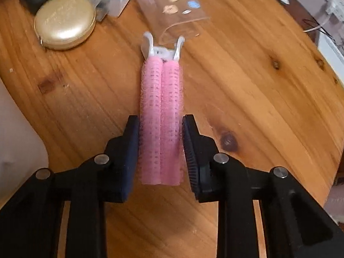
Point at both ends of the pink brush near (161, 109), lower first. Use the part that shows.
(159, 185) and (163, 32)
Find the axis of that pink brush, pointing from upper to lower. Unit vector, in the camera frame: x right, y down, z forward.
[-0.01, 0.98, -0.19]
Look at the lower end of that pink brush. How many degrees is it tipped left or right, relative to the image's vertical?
Left by 2 degrees
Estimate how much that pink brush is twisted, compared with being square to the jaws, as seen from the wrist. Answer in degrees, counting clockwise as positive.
2
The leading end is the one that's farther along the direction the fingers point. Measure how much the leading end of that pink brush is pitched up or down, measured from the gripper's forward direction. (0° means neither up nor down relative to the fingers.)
Up by 47 degrees
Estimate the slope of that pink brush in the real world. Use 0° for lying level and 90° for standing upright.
1 degree
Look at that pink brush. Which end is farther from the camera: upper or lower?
Upper
